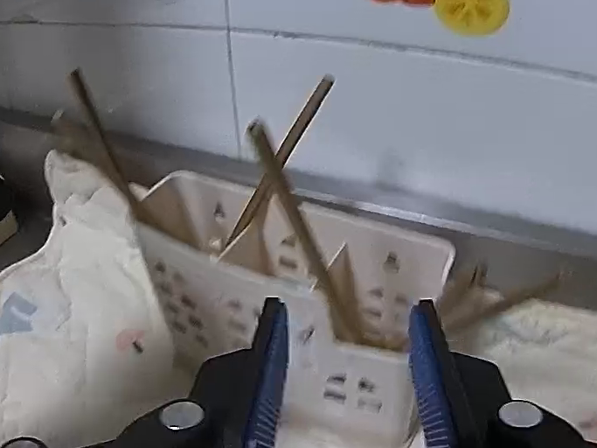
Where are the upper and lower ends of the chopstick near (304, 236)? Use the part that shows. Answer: (250, 123) and (359, 349)
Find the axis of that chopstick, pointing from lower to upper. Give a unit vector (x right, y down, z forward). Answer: (-0.34, -0.70, -0.63)
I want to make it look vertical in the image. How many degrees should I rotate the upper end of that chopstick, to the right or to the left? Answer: Turn it right by 26 deg.
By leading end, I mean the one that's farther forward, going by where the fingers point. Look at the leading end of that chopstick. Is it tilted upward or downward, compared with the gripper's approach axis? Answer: Down.
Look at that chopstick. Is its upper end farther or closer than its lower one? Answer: Closer.
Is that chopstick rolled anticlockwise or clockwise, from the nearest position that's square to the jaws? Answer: Anticlockwise.
